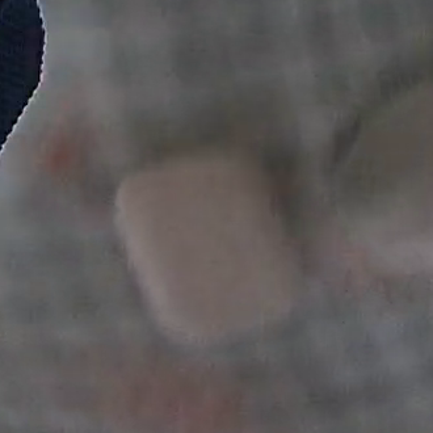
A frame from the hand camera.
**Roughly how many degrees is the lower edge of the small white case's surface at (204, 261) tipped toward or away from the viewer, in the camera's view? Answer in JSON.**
{"direction": "away", "degrees": 13}

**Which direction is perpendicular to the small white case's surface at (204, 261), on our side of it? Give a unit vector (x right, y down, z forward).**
[0.04, 0.17, -0.99]

